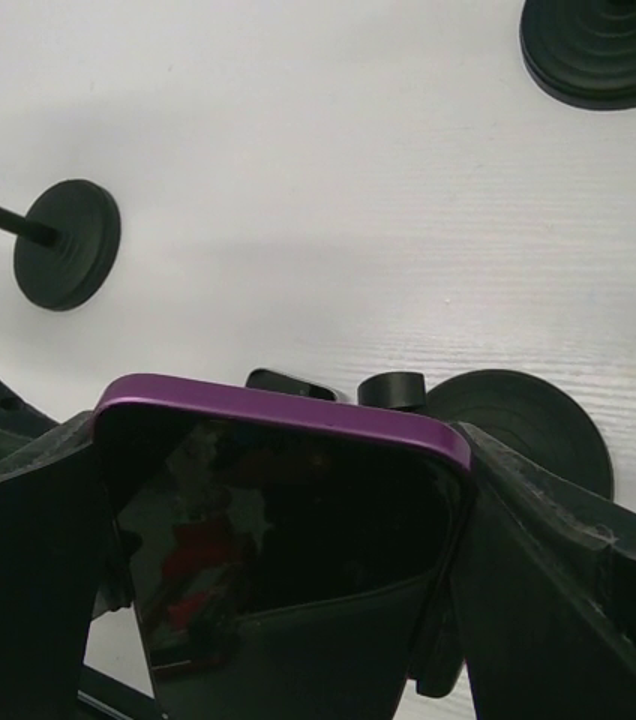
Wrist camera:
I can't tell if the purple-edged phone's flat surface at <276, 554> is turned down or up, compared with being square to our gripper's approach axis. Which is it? Up.
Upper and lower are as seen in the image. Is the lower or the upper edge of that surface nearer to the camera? Upper.
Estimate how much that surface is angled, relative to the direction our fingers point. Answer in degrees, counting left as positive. 5
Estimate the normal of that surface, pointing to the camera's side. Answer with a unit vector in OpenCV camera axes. [-0.05, 0.55, -0.84]
